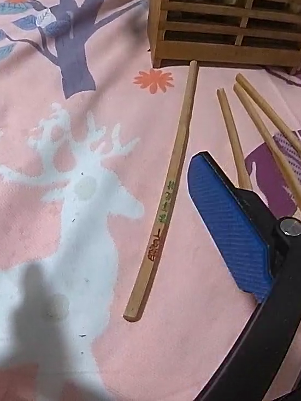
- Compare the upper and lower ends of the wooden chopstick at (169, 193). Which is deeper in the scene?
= Upper.
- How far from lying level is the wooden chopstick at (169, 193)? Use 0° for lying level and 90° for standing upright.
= 0 deg.
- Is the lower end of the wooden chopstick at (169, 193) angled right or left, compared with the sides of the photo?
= Left.
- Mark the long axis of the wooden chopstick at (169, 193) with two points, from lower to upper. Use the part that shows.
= (129, 321) and (194, 61)
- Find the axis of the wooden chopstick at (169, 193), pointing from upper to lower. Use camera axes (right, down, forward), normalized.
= x=-0.22, y=0.84, z=-0.49
